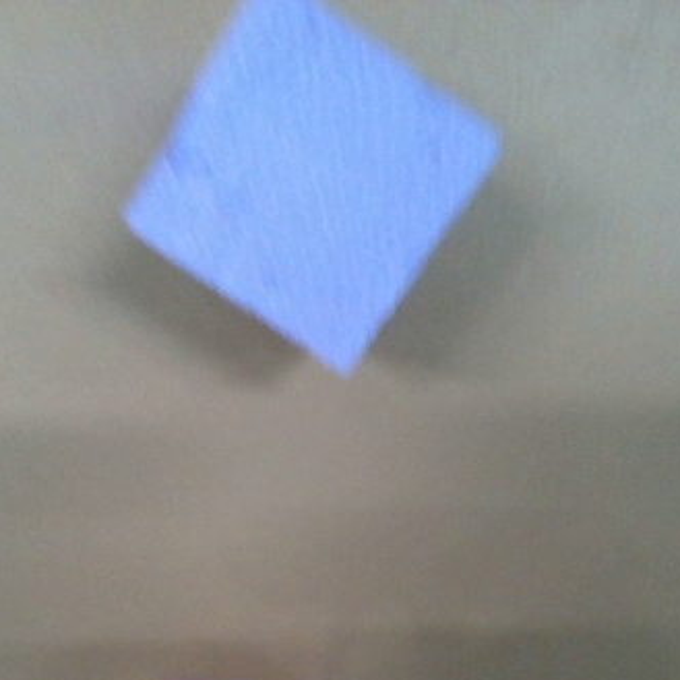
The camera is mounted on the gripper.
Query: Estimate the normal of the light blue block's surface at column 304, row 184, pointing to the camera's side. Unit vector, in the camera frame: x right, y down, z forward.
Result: x=0.08, y=0.09, z=-0.99
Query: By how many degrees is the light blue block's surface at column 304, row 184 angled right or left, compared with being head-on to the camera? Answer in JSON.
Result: {"direction": "right", "degrees": 2}
